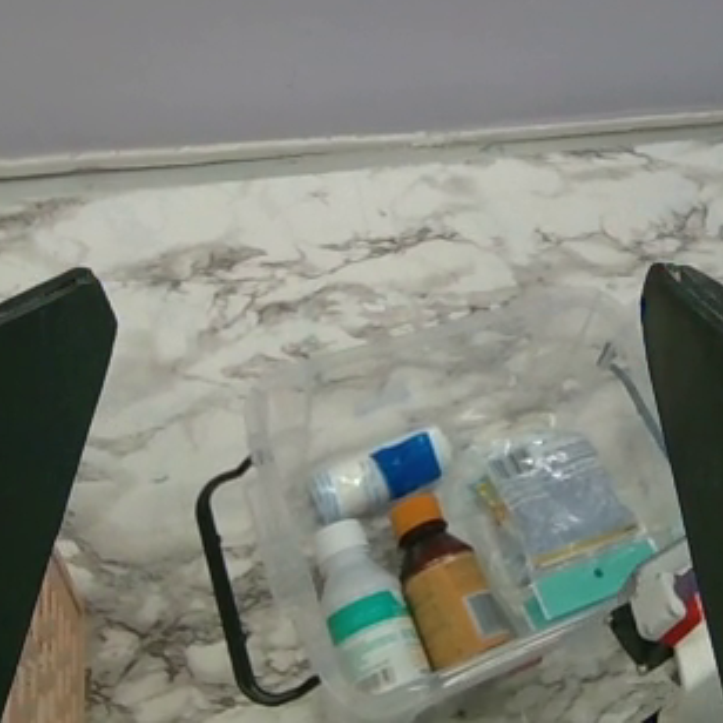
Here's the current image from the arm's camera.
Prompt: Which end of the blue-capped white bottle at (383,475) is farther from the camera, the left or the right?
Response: Right

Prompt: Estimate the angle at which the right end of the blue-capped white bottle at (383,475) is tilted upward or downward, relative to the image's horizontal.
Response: 23° up

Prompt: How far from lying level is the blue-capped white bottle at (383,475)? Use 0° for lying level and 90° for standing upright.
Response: 3°

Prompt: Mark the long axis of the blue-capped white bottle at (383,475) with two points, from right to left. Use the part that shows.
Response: (451,446) and (314,505)

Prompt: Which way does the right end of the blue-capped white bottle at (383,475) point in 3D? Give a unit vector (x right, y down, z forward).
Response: (0.91, -0.34, 0.23)

